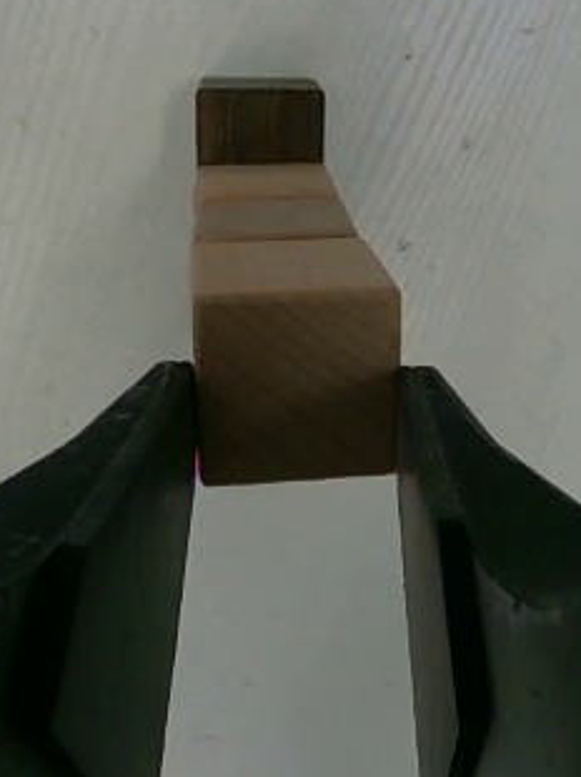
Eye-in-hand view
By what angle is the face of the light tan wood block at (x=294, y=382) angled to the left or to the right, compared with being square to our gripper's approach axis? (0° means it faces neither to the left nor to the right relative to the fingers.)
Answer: 9° right
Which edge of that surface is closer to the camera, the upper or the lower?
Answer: upper
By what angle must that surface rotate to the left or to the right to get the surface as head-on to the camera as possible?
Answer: turn it 6° left
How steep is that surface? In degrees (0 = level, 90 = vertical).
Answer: 3°
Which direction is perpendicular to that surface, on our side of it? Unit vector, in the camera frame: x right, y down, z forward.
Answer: [0.09, 0.33, -0.94]
